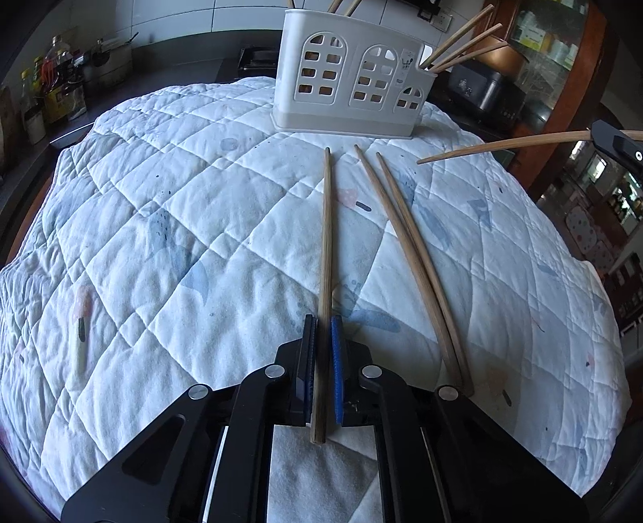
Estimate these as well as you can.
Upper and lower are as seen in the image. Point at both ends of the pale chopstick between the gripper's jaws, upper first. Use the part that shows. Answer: x=330, y=147 and x=318, y=443
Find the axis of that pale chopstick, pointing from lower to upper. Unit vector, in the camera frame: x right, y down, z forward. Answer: [0.04, -0.81, 0.59]
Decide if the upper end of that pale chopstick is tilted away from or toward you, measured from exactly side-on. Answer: Away
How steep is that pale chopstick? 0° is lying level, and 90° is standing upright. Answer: 0°
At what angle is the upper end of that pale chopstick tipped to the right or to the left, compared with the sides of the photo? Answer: 2° right
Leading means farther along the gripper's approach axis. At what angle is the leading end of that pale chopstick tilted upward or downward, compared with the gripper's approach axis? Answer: 38° up
